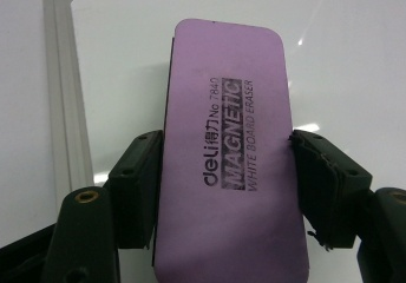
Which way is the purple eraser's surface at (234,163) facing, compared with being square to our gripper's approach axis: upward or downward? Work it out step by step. Normal (right, down, forward): x=0.11, y=-0.37, z=-0.92
Fingers: x=0.00, y=-0.30, z=0.95
Result: up
